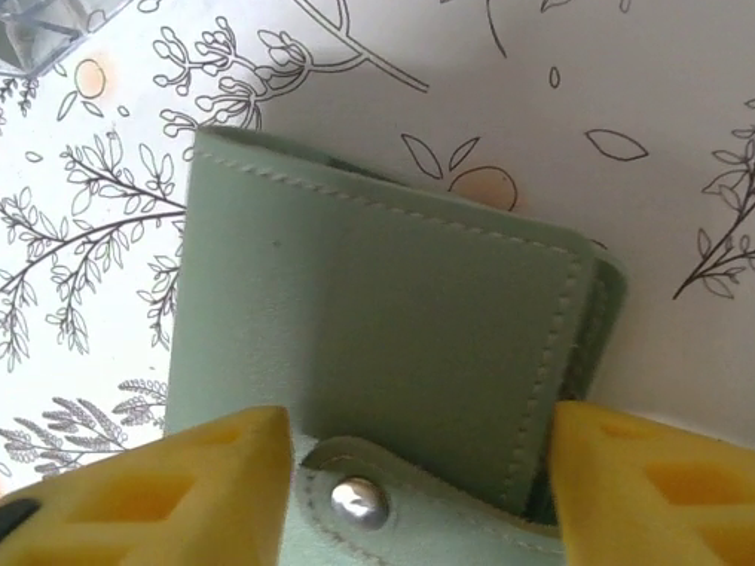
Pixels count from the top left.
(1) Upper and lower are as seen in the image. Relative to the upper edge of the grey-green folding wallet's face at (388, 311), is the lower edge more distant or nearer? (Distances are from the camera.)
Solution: More distant.
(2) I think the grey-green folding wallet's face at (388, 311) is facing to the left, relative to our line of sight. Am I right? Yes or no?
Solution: Yes.
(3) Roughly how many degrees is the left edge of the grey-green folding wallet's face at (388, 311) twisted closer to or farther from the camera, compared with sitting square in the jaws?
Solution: Farther by 17 deg.
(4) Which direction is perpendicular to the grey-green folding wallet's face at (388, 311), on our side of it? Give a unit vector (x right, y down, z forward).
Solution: [-0.35, 0.29, -0.89]
